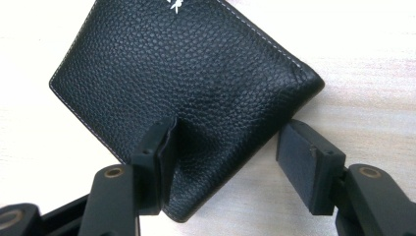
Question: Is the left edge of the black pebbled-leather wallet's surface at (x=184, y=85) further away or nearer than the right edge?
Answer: Further away.

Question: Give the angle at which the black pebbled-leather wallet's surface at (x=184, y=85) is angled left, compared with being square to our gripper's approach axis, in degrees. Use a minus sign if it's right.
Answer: 16

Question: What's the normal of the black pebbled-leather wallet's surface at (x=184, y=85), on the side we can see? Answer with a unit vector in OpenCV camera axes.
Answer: [-0.27, 0.11, -0.96]

